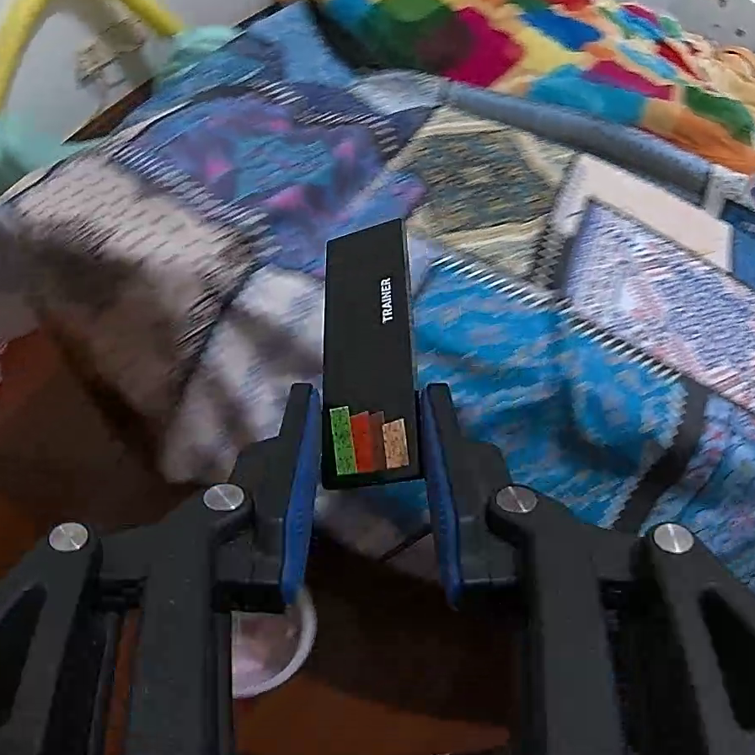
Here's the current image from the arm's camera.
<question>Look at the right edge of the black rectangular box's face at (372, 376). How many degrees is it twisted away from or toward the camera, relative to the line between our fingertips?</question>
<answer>Toward by 17°.</answer>
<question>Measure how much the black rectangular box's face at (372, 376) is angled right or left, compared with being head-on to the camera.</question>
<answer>Left by 17°.</answer>
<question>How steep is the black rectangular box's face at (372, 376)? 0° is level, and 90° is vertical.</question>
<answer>24°.</answer>
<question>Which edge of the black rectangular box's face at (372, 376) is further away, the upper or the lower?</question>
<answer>Upper.</answer>
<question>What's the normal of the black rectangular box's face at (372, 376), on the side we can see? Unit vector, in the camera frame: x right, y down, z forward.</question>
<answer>x=-0.26, y=-0.31, z=-0.91</answer>
